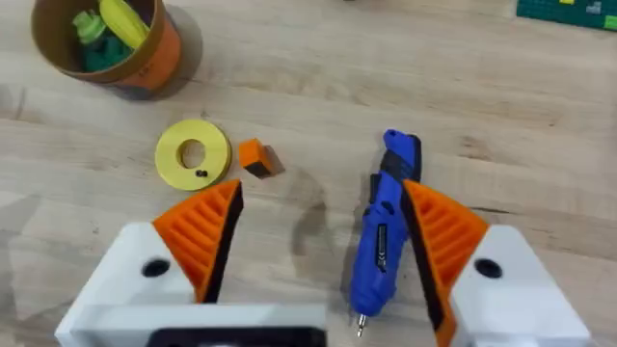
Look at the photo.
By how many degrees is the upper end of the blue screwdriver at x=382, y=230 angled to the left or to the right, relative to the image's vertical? Right by 12°
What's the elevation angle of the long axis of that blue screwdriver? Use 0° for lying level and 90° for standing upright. 3°
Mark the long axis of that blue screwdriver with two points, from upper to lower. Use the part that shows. x=403, y=131 and x=361, y=337
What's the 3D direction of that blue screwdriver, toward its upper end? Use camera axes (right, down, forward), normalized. (0.24, -0.95, 0.18)
